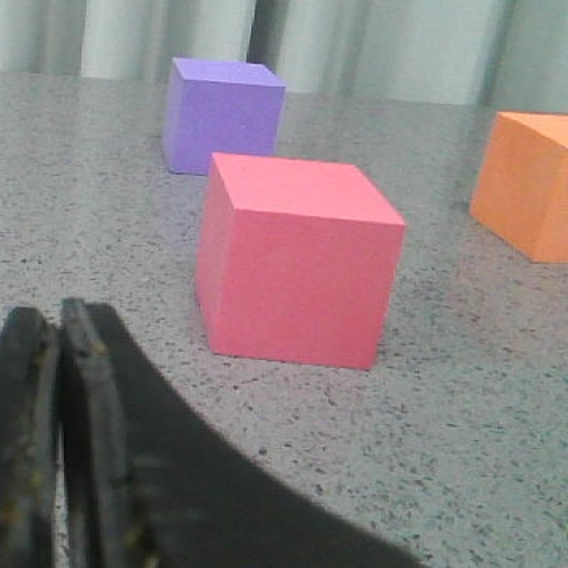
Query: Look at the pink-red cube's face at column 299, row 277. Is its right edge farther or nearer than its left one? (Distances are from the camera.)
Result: Farther.
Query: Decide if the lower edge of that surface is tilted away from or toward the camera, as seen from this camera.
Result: Away.
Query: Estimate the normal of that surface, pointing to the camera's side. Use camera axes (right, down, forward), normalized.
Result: x=0.17, y=0.47, z=-0.87
